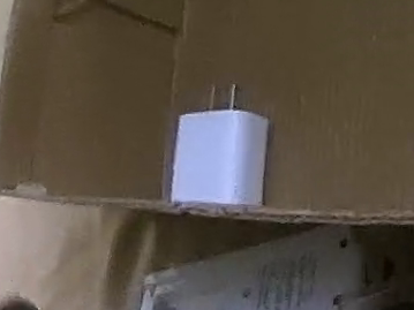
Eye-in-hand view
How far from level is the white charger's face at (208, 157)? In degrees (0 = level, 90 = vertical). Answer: 13 deg
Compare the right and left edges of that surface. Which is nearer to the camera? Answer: Right
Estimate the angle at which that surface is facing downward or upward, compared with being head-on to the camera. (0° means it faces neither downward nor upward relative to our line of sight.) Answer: Up by 15 deg
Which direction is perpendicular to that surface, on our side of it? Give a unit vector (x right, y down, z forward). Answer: x=-0.61, y=-0.20, z=-0.76
